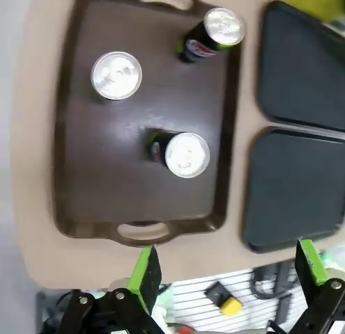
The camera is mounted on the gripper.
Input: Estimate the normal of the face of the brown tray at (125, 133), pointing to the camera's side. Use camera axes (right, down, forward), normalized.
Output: (0.28, 0.17, -0.95)
